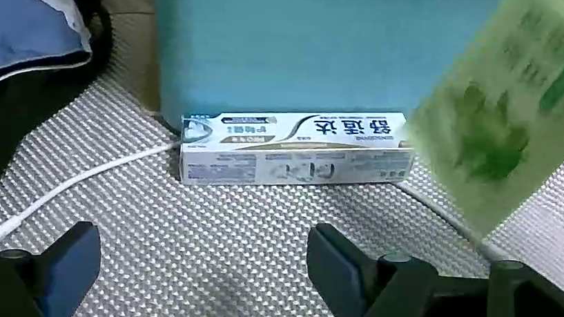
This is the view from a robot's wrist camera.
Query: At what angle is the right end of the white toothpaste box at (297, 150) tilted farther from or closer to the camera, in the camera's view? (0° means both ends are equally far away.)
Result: farther by 12 degrees
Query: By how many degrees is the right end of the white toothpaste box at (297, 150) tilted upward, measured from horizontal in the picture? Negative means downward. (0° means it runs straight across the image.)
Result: 2
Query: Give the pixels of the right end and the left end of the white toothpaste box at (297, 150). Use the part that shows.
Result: (413, 146) and (179, 152)
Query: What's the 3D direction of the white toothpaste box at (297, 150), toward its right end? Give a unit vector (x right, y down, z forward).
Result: [0.99, -0.02, 0.16]
